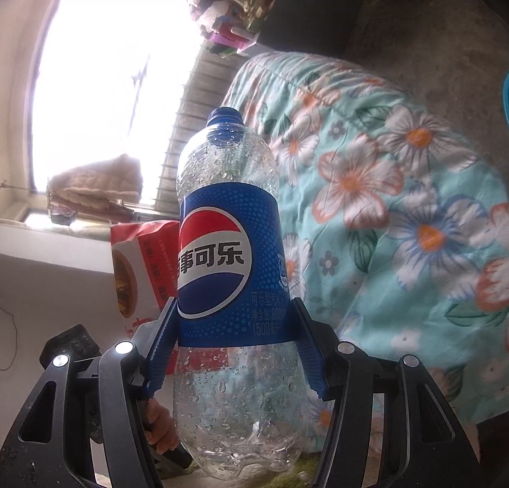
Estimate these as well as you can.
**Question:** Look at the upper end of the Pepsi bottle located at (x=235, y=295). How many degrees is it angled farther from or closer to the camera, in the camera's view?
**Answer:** 20 degrees farther from the camera

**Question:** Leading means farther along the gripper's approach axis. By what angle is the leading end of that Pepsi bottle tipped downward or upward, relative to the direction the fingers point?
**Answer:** 54 degrees upward

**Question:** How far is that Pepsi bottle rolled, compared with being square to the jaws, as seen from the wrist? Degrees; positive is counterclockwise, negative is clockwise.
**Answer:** 5

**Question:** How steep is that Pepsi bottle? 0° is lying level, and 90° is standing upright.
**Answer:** 2 degrees

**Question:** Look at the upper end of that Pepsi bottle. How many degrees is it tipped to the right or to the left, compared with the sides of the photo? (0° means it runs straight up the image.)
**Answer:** 4 degrees to the left

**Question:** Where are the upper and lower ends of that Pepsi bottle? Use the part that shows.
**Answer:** (x=222, y=107) and (x=249, y=478)

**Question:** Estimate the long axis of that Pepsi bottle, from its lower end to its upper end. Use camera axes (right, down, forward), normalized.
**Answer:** (-0.10, -0.93, 0.37)

